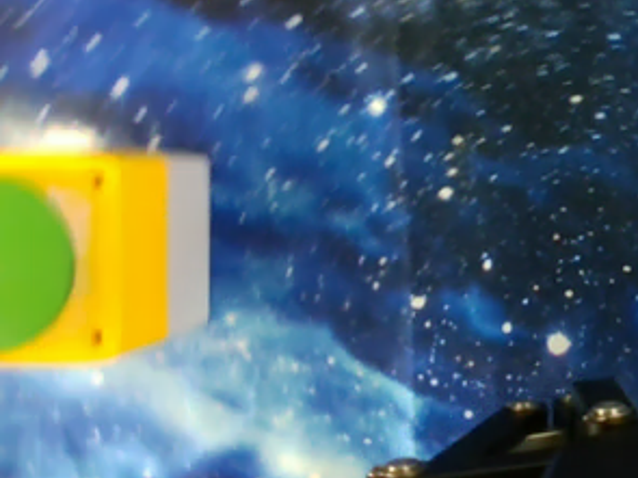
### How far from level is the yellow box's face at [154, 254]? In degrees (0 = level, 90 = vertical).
89°

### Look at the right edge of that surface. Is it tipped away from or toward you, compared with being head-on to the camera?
away from me

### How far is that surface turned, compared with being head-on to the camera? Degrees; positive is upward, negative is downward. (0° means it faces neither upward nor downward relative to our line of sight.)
-3

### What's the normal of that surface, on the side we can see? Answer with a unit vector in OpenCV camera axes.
(0.93, 0.02, -0.36)

